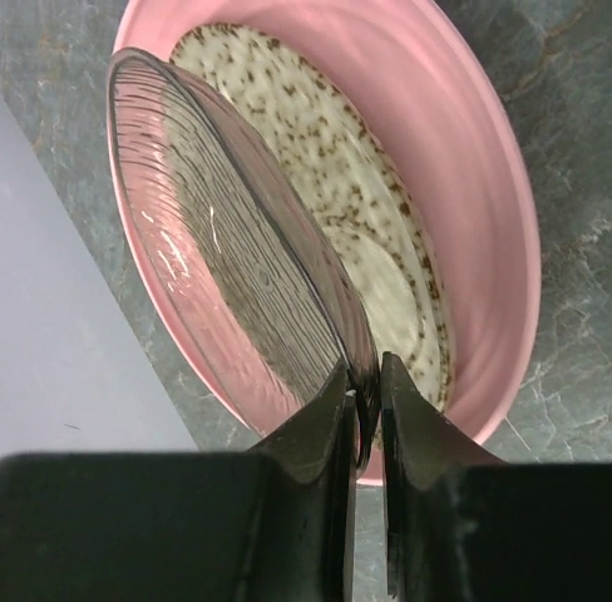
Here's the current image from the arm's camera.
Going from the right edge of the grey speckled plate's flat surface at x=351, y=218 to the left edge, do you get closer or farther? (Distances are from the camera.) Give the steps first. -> Normal (right, down, forward): [-0.68, 0.38, -0.62]
Result: farther
